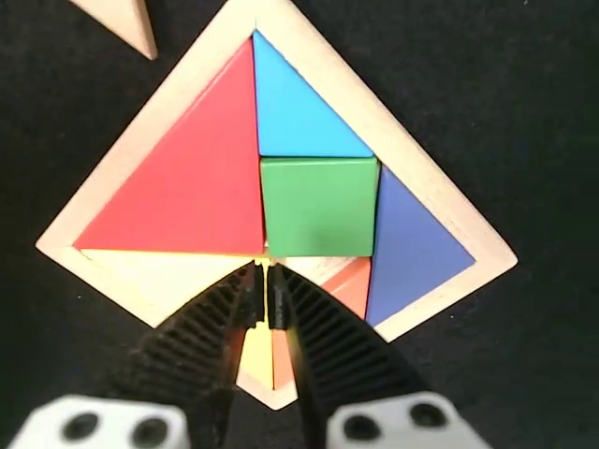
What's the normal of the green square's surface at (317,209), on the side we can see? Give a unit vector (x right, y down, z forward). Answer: (-0.02, 0.49, -0.87)
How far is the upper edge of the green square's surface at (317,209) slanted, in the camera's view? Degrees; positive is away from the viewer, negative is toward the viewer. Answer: -27
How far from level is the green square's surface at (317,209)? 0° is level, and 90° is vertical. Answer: 1 degree
